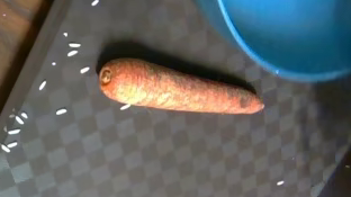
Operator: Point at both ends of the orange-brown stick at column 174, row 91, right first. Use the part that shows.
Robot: column 262, row 108 and column 99, row 76
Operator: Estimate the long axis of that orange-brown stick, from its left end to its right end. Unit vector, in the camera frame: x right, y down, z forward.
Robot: (0.69, 0.15, 0.71)
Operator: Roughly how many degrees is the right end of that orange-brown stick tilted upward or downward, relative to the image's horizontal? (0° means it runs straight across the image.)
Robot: downward by 11°
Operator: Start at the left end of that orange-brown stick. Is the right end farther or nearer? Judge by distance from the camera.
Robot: farther
